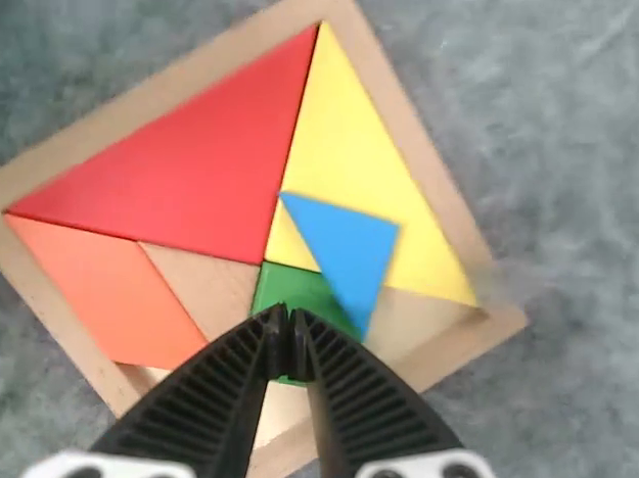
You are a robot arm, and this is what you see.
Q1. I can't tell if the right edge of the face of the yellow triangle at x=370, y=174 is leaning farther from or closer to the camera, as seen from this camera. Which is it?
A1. farther from the camera

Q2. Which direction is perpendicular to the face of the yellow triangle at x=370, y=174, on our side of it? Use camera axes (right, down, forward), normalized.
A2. x=0.16, y=0.12, z=-0.98

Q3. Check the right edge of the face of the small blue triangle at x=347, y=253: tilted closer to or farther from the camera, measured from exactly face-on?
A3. farther from the camera

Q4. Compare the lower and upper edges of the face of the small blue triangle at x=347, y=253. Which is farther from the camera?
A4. the lower edge

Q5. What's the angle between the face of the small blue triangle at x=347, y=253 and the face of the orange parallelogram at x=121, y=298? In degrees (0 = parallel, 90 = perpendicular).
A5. 1 degree

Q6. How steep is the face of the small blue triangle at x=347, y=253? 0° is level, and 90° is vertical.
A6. 4 degrees

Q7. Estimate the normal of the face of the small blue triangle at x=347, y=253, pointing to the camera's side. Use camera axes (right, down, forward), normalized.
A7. x=0.15, y=0.14, z=-0.98

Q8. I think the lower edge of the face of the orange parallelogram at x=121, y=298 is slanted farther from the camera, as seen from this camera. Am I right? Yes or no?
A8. yes

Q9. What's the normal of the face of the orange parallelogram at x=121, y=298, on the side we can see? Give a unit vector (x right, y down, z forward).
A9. x=0.14, y=0.15, z=-0.98

